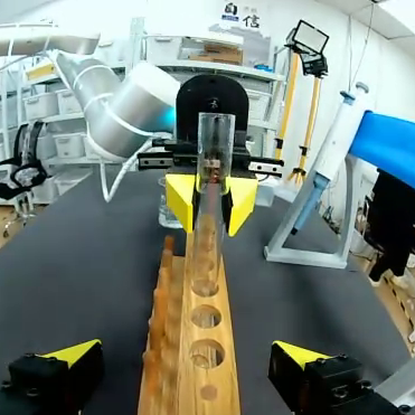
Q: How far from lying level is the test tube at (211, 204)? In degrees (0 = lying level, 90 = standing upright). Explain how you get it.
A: Ends: upper (216, 113); lower (203, 296)
Axis, lower to upper (right, down, forward): x=0.07, y=-0.94, z=-0.33
Up: x=0.11, y=-0.91, z=-0.40
Result: 85 degrees.
